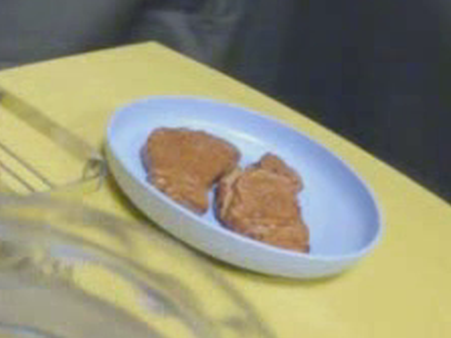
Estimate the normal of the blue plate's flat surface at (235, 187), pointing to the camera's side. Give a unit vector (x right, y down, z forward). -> [0.37, -0.80, -0.47]
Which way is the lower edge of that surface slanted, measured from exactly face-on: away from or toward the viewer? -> toward
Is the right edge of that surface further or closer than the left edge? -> further
